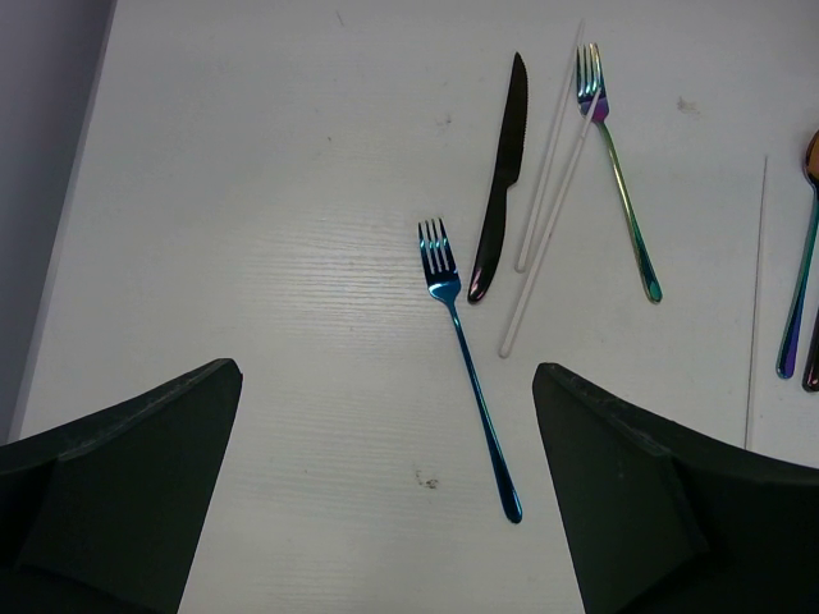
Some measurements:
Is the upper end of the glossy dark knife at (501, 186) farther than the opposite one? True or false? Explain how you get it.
Ends: upper (527, 54); lower (478, 304)
Axis, lower to upper (right, down, forward): [0.22, -0.95, 0.24]
Result: True
